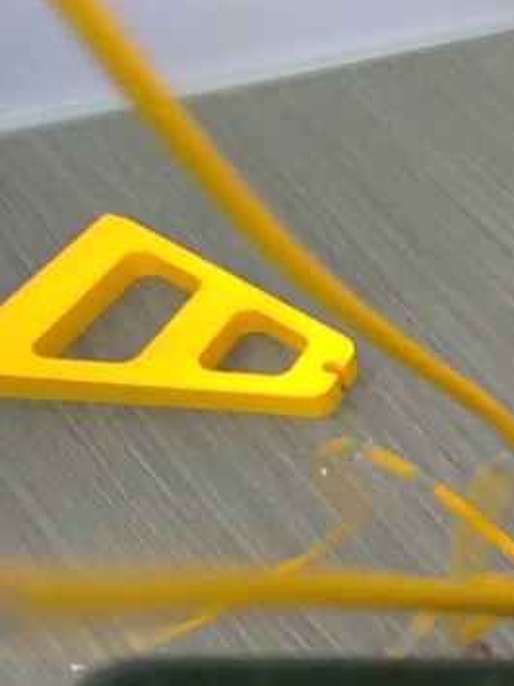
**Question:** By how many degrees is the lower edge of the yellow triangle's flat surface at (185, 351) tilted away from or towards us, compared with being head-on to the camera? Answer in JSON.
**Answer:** {"direction": "towards", "degrees": 40}

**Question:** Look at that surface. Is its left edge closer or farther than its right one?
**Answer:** farther

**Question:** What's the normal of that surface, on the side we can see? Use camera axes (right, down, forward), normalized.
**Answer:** (-0.17, -0.63, -0.76)

